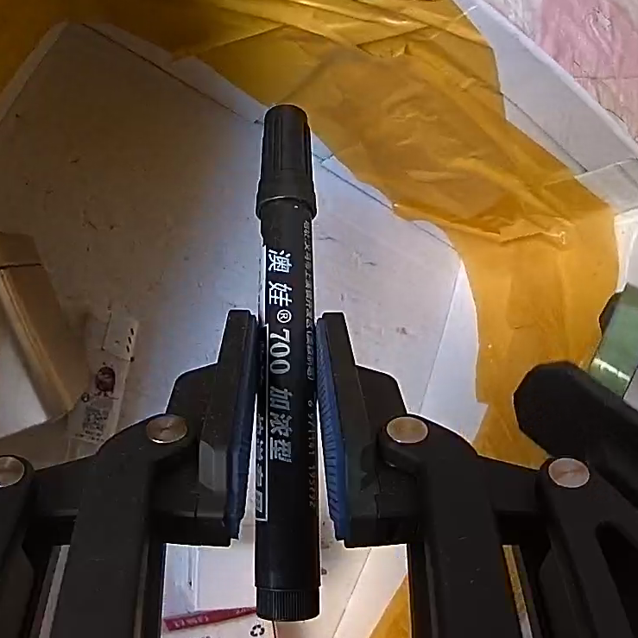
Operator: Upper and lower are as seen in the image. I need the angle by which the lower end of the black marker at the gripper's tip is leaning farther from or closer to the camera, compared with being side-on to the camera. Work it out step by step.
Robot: Ends: lower (288, 620); upper (283, 105)
Axis, upper to lower (right, down, forward): x=0.04, y=0.95, z=-0.30
Result: 16° closer
